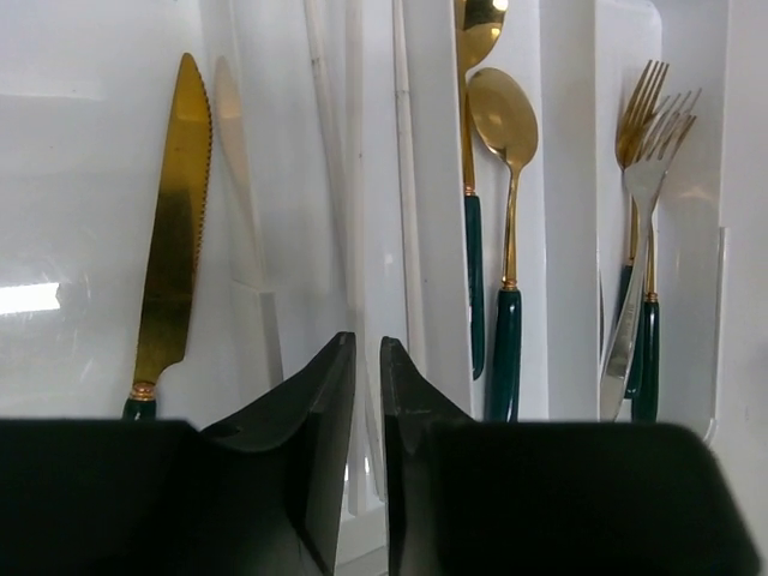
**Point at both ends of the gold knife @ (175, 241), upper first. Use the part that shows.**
(203, 59) and (149, 420)

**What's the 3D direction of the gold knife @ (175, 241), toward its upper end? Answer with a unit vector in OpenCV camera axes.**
x=0.17, y=-0.99, z=-0.04

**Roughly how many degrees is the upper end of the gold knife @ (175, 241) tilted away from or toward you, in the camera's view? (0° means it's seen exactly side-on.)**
1 deg toward

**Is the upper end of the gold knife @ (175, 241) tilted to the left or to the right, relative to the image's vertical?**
right

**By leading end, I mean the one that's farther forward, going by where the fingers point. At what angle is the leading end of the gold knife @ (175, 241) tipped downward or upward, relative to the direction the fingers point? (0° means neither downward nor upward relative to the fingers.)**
42 deg up

